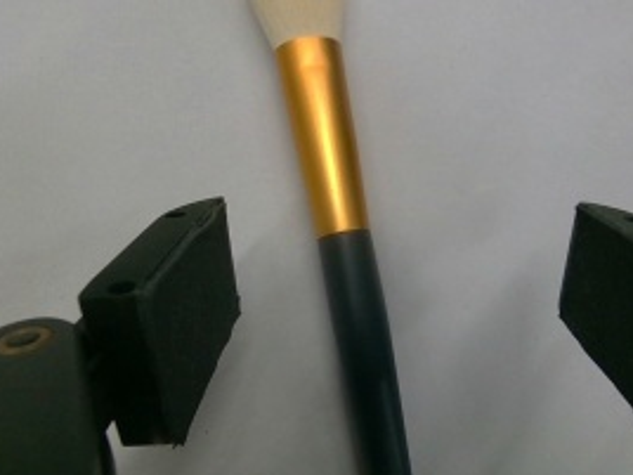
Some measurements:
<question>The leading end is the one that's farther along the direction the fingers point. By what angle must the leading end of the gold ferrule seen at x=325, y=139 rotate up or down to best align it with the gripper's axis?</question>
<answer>Turn it 70° down.</answer>
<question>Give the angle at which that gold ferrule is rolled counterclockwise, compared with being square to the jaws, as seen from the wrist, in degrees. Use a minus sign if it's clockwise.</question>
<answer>12</answer>
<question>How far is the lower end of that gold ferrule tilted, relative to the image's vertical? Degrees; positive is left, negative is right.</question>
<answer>-11</answer>
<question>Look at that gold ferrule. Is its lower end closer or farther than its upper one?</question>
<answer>Closer.</answer>
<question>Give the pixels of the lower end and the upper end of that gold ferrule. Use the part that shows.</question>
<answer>x=343, y=232 and x=305, y=37</answer>
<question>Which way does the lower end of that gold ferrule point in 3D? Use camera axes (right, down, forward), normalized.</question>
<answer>x=0.18, y=0.97, z=-0.15</answer>
